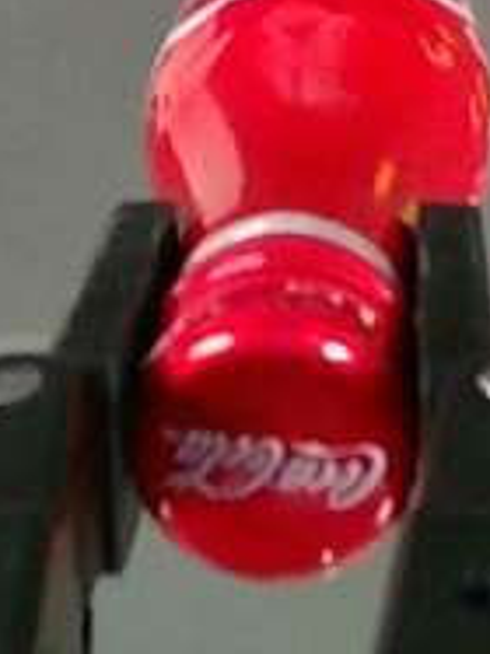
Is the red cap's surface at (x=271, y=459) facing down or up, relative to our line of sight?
down

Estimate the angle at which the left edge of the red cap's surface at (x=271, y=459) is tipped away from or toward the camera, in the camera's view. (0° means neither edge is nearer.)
away by 4°

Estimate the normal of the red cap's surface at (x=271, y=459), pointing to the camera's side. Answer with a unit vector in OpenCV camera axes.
(-0.07, 0.46, -0.88)

